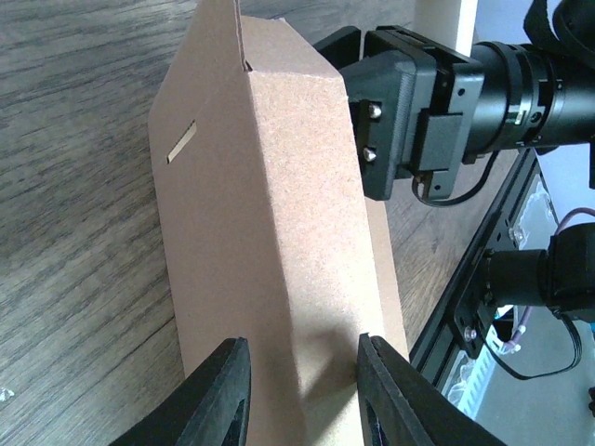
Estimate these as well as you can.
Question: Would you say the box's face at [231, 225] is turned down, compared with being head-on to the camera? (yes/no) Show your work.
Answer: Normal (right, down, forward): [-0.84, 0.12, -0.53]
Result: Yes.

